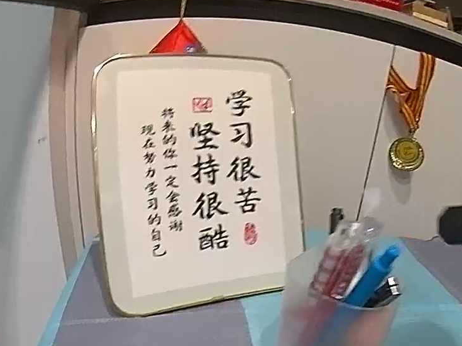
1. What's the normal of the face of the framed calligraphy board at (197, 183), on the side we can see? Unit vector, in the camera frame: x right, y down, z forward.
[0.35, -0.18, -0.92]
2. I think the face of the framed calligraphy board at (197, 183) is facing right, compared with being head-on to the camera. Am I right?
Yes.
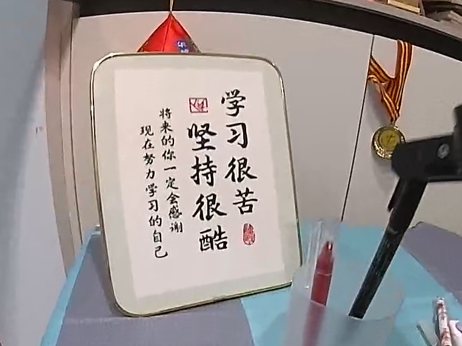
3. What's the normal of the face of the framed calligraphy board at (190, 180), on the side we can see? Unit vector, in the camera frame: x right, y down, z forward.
[0.38, -0.15, -0.91]
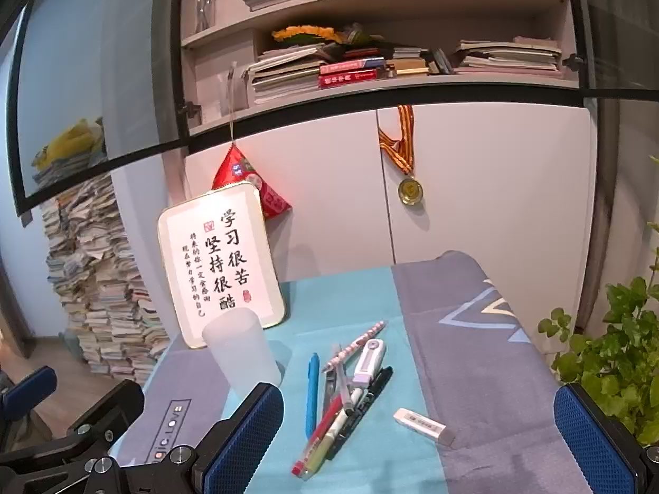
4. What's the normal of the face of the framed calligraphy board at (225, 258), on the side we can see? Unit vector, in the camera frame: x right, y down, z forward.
[0.07, -0.11, -0.99]
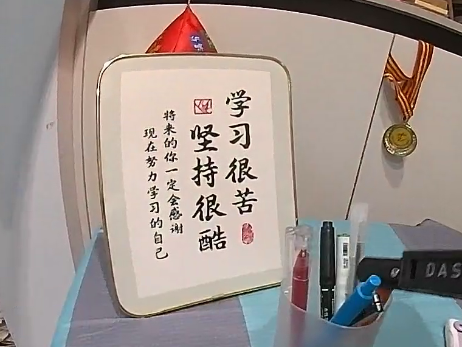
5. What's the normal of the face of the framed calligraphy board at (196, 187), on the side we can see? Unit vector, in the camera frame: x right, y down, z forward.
[0.35, -0.10, -0.93]
